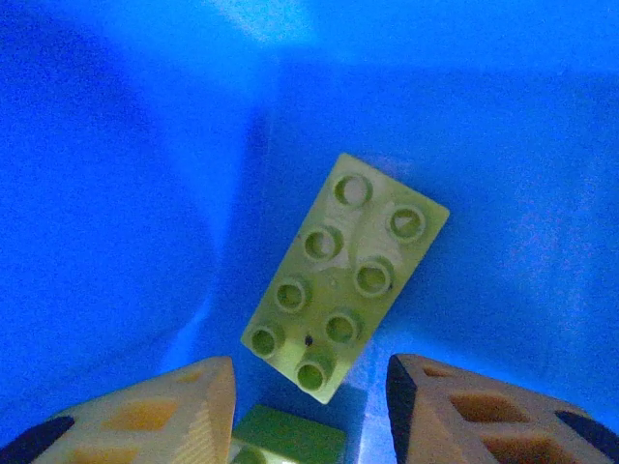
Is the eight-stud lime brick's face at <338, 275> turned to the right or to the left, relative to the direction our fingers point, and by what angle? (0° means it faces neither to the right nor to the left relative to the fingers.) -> 21 degrees left
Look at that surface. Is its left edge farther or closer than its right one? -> farther
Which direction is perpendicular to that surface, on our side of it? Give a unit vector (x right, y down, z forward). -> [-0.33, 0.07, -0.94]
